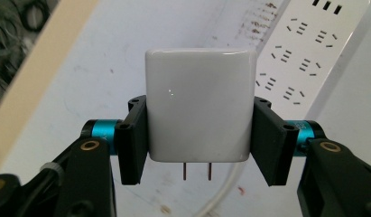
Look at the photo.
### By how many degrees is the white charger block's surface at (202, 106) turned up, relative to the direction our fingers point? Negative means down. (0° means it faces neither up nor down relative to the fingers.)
6

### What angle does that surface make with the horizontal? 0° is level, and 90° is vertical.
20 degrees

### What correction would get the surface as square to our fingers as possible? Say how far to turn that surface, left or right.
turn it right by 1 degree

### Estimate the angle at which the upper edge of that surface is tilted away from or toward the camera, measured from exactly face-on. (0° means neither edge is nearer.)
toward the camera by 11 degrees

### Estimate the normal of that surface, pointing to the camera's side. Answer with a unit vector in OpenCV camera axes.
(0.02, 0.21, -0.98)

